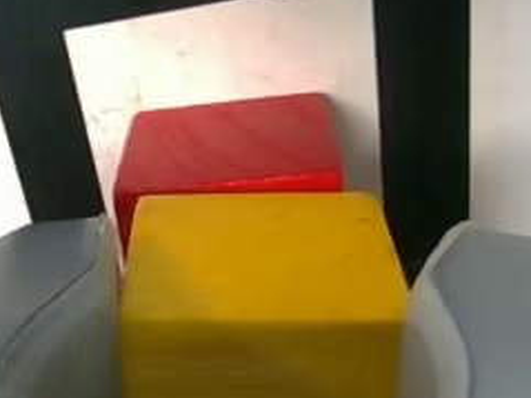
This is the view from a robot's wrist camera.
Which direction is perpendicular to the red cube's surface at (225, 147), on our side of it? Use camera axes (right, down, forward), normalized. (-0.05, -0.89, -0.46)
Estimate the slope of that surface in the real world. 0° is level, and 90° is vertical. 89°.
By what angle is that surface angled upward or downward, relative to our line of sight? 66° up.
